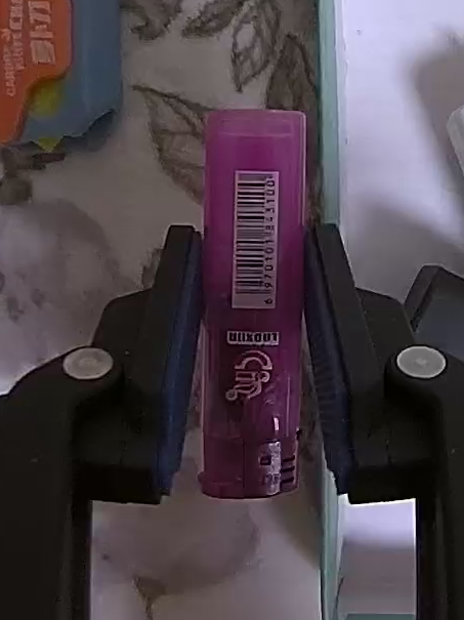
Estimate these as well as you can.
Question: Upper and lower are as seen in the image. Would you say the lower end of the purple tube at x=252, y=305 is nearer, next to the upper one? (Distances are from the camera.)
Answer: Nope.

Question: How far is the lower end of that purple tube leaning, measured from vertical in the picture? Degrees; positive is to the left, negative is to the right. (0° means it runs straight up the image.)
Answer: 2

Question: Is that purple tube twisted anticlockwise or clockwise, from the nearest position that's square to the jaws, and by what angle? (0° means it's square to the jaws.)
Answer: 1° clockwise.

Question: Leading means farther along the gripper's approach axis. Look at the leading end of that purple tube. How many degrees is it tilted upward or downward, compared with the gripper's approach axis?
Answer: 63° upward.

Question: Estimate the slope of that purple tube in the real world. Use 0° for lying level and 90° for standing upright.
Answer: 6°.

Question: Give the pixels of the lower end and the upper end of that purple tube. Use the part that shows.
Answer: x=246, y=497 and x=257, y=110

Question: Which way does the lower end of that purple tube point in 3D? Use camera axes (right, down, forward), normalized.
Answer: [-0.03, 0.99, 0.16]

